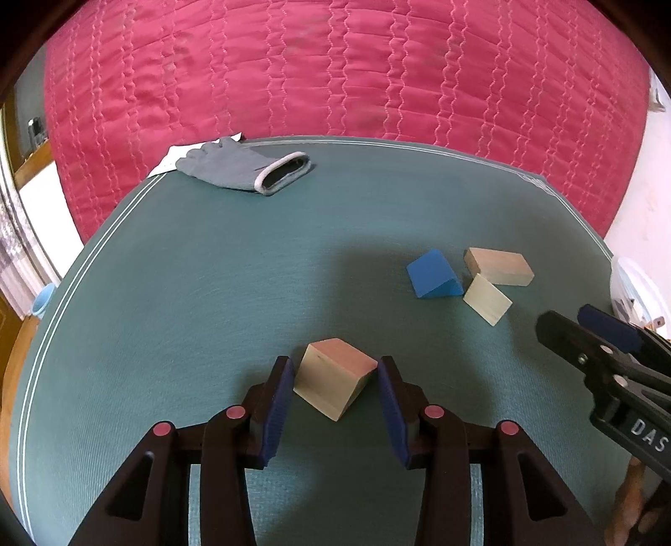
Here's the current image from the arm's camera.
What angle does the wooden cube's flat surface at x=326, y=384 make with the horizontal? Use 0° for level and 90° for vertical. 49 degrees
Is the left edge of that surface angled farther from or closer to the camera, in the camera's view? farther from the camera
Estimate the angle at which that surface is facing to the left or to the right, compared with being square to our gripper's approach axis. to the left by 26 degrees
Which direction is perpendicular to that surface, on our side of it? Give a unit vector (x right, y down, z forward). x=-0.43, y=-0.04, z=-0.90
